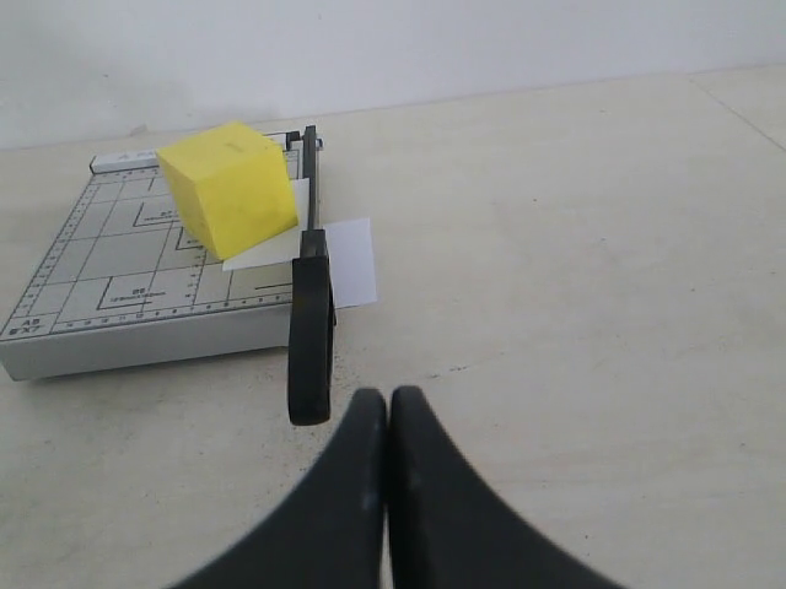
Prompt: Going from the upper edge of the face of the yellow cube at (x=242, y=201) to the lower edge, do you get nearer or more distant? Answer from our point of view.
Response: More distant.

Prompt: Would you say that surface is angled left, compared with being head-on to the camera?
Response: No.

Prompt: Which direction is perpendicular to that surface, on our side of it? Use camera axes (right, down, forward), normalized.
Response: [0.64, 0.45, -0.62]

